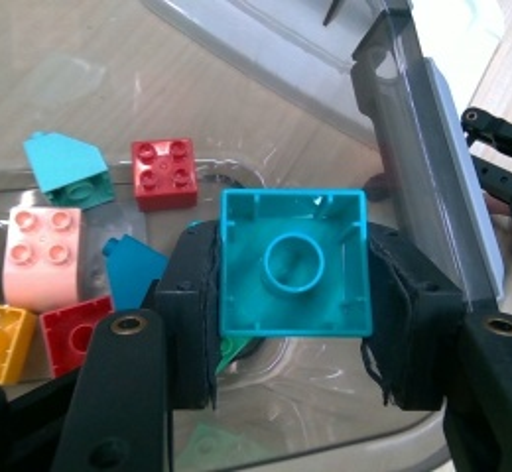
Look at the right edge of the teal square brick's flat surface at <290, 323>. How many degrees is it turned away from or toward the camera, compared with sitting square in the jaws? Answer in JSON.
{"direction": "away", "degrees": 1}
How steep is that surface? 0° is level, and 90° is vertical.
9 deg
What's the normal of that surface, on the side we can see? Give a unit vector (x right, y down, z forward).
(0.02, -0.26, -0.96)
